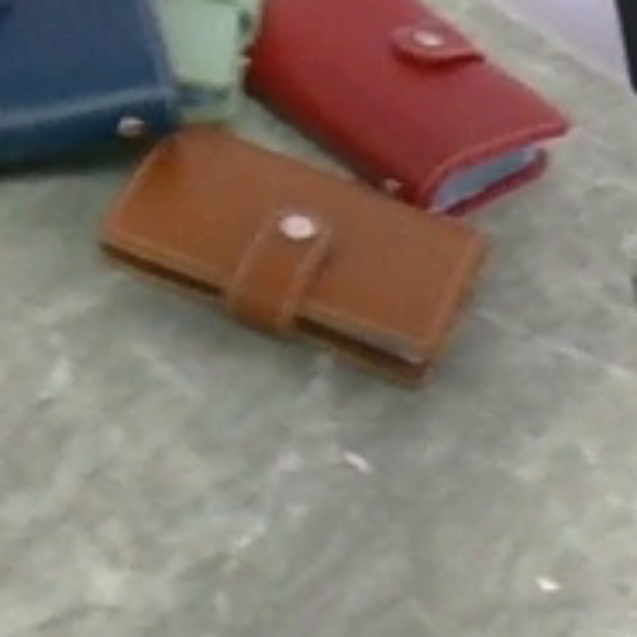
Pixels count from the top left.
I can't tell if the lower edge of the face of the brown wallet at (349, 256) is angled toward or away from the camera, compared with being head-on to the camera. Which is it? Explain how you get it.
Normal (right, down, forward): [0.12, -0.74, -0.67]
Result: toward
